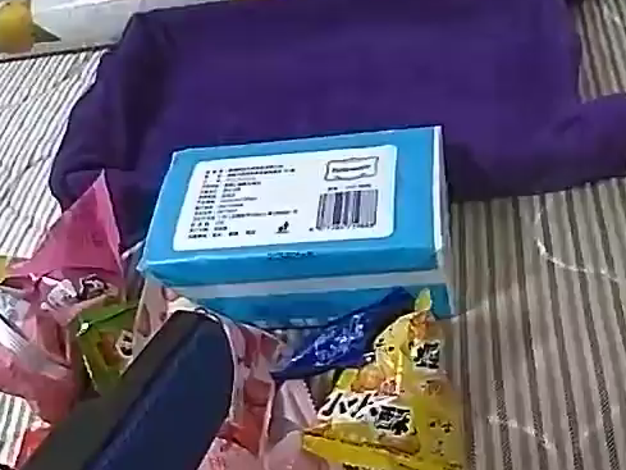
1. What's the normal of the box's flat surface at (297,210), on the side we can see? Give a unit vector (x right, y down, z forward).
(-0.24, -0.65, -0.72)
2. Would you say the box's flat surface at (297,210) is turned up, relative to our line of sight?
yes
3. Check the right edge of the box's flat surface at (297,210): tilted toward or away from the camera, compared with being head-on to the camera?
toward the camera
